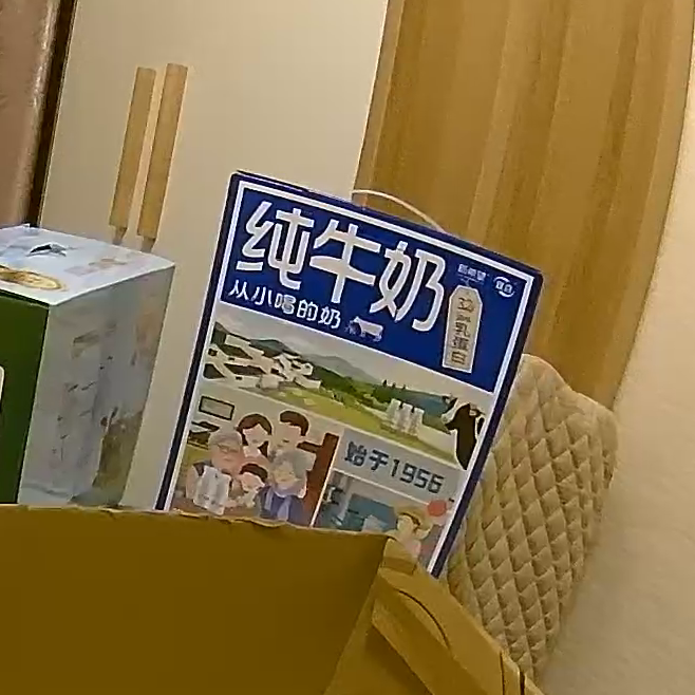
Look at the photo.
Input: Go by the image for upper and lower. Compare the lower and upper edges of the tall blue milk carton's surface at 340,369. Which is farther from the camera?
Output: Lower.
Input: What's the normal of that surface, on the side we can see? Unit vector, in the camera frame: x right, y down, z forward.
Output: x=-0.01, y=0.16, z=-0.99
